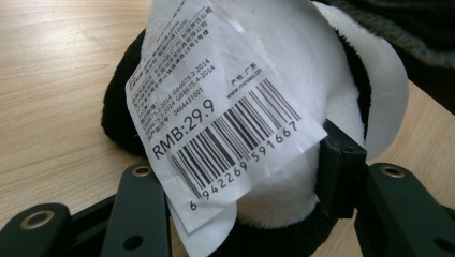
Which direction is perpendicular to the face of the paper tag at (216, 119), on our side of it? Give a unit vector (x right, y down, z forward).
x=-0.34, y=0.03, z=-0.94

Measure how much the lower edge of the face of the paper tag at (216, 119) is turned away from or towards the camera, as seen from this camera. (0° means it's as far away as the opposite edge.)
0°

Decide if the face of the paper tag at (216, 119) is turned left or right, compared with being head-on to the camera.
left

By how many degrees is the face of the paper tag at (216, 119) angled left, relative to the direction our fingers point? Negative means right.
20

